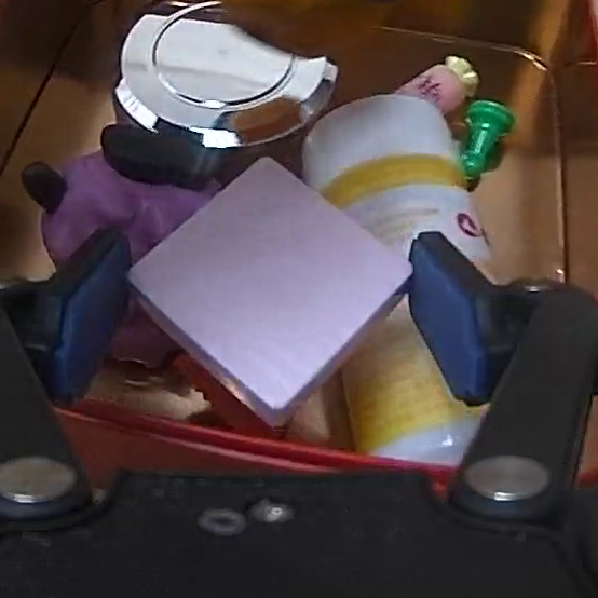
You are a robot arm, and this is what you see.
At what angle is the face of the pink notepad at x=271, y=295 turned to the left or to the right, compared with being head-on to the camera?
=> 1 degree to the right
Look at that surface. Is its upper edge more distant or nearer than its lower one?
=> more distant
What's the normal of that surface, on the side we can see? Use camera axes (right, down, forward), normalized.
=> x=0.05, y=-0.41, z=-0.91
